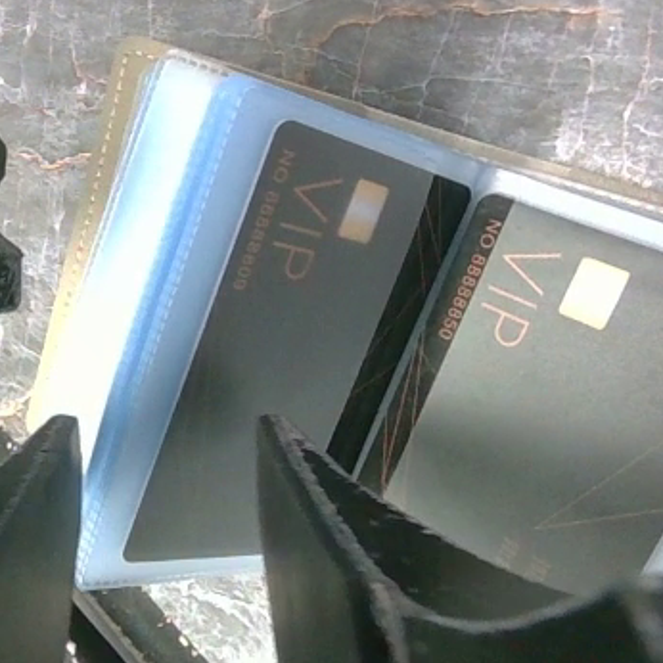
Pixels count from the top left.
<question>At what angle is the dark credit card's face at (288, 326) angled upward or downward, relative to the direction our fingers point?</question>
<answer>24° upward</answer>
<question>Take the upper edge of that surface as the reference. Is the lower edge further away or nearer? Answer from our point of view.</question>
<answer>further away</answer>
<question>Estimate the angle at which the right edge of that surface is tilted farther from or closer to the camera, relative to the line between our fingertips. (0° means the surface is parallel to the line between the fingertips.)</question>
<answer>29° farther from the camera</answer>
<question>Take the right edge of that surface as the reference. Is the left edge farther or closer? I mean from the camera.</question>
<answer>closer</answer>
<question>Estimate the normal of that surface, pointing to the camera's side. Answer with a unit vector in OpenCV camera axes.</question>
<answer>(0.62, 0.38, -0.69)</answer>
